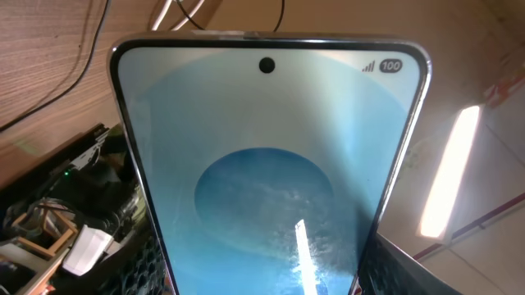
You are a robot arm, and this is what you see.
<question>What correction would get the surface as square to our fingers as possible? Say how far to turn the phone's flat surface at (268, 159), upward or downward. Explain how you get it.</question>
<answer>Normal (right, down, forward): [-0.03, 0.47, -0.88]
Fingers: [0.01, -0.44, 0.90]
Result: Turn it 2 deg upward</answer>
